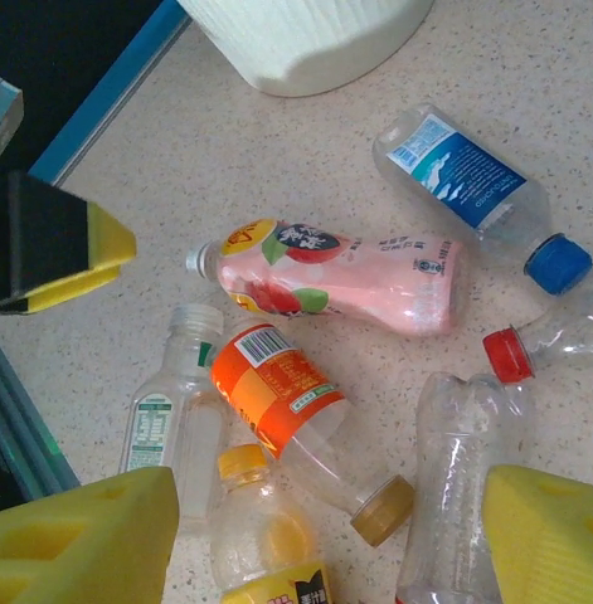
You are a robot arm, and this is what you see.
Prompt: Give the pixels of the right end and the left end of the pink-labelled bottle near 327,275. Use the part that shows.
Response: 468,293 and 186,257

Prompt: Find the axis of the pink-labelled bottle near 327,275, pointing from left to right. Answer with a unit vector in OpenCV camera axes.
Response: x=0.87, y=0.14, z=-0.47

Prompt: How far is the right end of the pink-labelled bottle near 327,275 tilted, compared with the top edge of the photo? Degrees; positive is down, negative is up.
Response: 7

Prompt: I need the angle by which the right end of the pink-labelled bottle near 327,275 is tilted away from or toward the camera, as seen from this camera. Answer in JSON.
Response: {"direction": "toward", "degrees": 27}

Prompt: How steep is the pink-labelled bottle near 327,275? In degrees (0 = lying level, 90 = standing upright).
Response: 3°.

